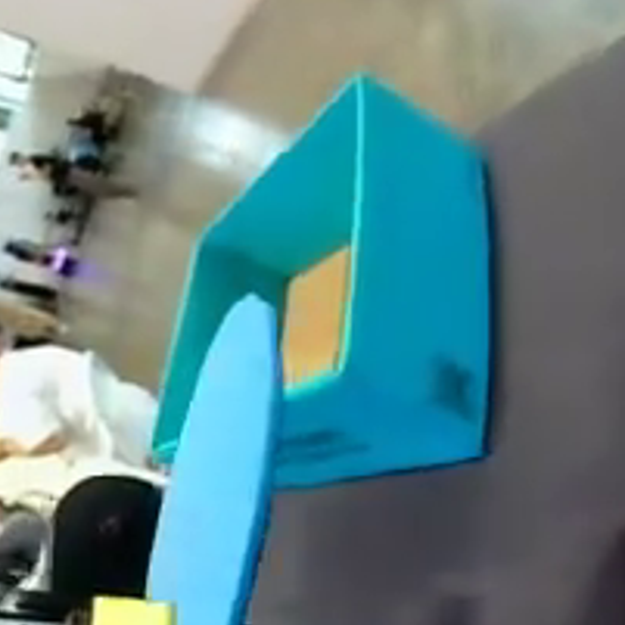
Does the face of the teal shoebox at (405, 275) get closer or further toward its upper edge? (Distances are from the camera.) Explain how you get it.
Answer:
Normal (right, down, forward): x=0.56, y=-0.33, z=-0.76
Result: further
